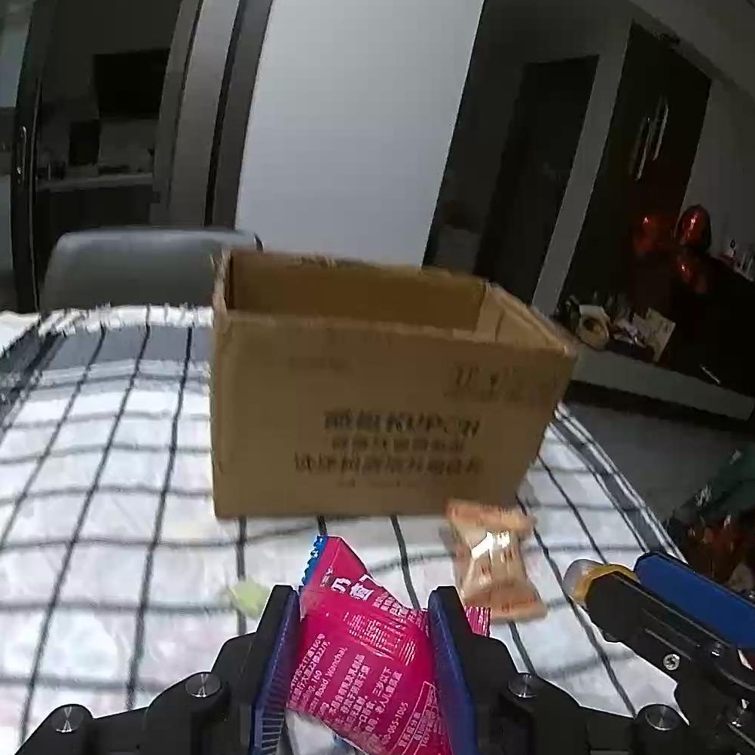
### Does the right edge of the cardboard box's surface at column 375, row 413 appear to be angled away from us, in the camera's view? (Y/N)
Y

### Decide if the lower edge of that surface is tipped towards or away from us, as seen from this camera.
Away

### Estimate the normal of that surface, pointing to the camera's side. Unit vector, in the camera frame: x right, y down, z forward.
x=0.22, y=0.50, z=-0.83

